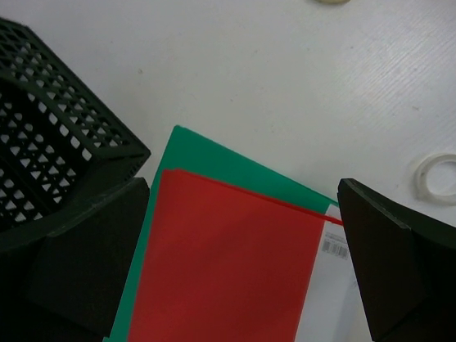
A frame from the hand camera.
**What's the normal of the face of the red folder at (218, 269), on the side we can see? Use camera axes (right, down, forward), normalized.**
[-0.45, 0.03, -0.89]

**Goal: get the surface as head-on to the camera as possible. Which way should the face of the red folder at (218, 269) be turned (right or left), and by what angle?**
Turn it 29 degrees right.

